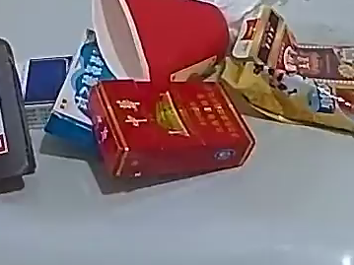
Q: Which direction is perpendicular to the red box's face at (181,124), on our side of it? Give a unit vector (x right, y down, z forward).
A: (0.31, -0.69, -0.65)
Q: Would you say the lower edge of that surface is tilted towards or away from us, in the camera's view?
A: Towards.
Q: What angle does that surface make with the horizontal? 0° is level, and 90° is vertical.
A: 19 degrees.
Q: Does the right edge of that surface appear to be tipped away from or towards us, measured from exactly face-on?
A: Away.
